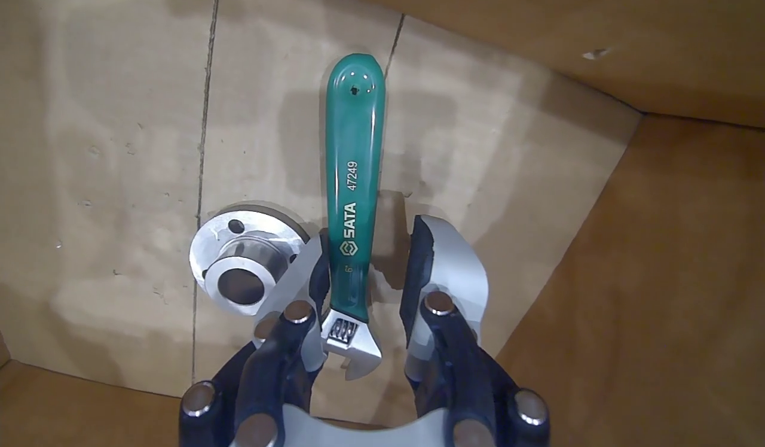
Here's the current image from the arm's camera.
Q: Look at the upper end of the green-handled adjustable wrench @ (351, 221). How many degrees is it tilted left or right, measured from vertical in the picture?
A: Right by 3°
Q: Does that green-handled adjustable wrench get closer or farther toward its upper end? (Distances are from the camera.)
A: Closer
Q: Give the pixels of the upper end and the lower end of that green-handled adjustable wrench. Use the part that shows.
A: (359, 53) and (343, 379)
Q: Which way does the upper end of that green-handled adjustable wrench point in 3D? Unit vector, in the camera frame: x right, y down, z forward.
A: x=0.09, y=-0.94, z=-0.33
